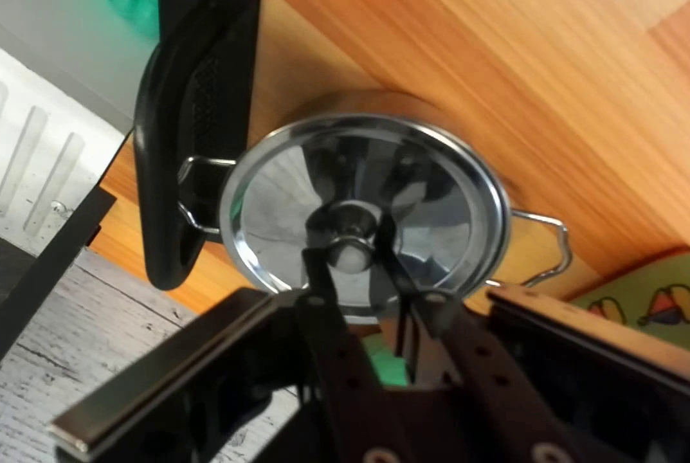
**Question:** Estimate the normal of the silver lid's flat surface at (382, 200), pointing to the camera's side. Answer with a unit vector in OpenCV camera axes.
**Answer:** [-0.09, 0.57, -0.82]

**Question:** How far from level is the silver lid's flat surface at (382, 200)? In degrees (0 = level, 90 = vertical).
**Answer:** 6°

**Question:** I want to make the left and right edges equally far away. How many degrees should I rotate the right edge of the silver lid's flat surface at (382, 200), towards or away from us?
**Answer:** turn it away from us by 2°

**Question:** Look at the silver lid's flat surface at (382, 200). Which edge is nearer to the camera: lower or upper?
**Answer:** upper

